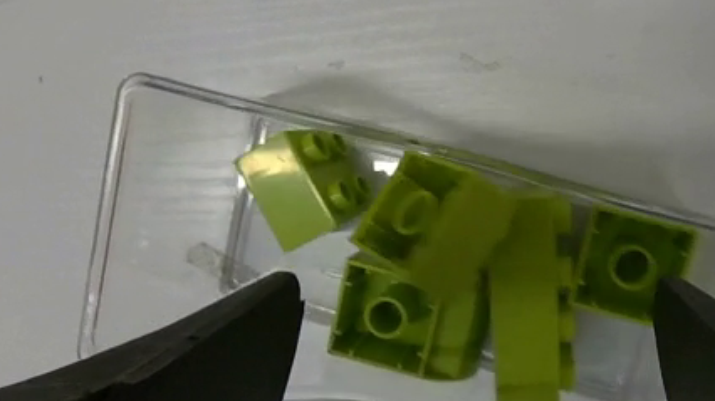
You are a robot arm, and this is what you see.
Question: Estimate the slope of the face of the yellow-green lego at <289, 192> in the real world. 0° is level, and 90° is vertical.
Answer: 6°

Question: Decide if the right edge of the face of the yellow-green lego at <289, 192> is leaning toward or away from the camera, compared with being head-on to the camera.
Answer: Toward the camera

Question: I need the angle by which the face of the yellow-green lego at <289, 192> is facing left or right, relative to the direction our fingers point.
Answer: Left by 11°

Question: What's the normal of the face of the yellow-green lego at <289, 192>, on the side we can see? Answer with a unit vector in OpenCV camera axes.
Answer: x=-0.36, y=0.18, z=-0.92

